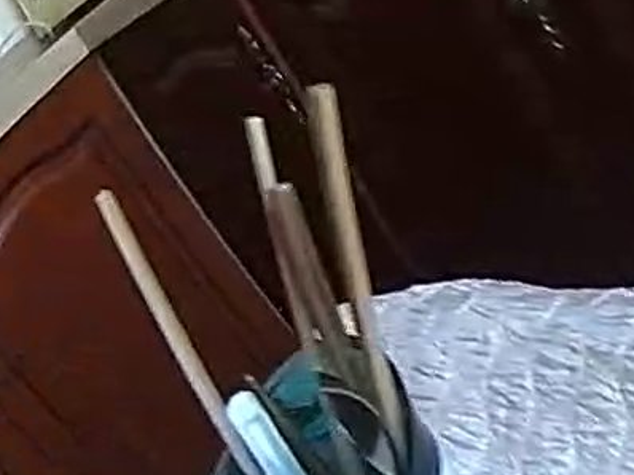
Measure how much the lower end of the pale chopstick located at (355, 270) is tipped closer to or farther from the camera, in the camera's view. farther by 13 degrees
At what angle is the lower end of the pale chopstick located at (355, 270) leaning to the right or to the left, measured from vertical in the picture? right by 13 degrees
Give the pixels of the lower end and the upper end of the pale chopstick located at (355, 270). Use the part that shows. (403, 455) and (319, 83)
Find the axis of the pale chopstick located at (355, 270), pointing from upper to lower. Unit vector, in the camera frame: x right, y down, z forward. x=0.24, y=0.96, z=0.17
